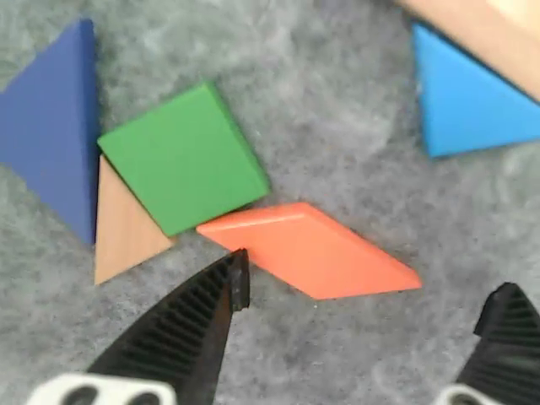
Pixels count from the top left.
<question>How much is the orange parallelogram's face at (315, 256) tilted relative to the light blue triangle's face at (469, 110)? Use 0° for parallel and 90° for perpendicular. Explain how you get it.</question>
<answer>Normal (right, down, forward): [-0.05, 0.48, -0.88]
Other normal: [-0.04, 0.48, -0.88]
Result: 1 deg.</answer>
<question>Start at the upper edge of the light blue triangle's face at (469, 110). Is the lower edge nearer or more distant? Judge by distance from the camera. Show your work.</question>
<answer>Normal (right, down, forward): [-0.04, 0.48, -0.88]
Result: More distant.</answer>
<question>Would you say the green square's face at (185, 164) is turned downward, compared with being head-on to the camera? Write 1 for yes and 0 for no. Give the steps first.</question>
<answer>Normal (right, down, forward): [0.04, 0.45, -0.89]
Result: 1</answer>
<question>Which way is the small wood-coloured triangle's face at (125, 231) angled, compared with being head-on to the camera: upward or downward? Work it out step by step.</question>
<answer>Normal (right, down, forward): [-0.04, 0.45, -0.89]
Result: Downward.</answer>
